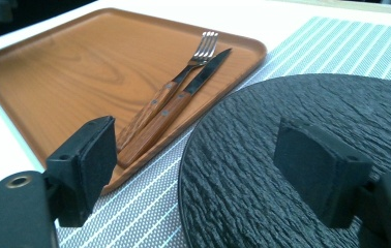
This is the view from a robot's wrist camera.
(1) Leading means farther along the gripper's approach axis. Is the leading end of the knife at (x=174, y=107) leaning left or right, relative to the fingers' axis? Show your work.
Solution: Ends: upper (x=229, y=47); lower (x=121, y=166)
Axis, lower to upper (right, down, forward): (0.47, -0.62, 0.63)
Fingers: (-0.08, -0.31, 0.95)
Result: right
